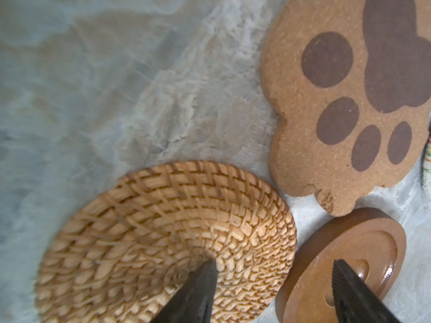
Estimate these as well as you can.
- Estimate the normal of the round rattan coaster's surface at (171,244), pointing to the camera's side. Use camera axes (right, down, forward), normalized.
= (0.10, 0.37, -0.93)
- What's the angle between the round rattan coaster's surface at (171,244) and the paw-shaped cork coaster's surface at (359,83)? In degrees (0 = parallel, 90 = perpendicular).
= 1°
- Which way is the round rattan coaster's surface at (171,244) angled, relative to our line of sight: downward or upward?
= down
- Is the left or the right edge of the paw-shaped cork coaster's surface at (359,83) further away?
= right
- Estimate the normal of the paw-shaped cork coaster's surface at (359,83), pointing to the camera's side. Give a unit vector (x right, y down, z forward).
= (0.12, 0.36, -0.93)
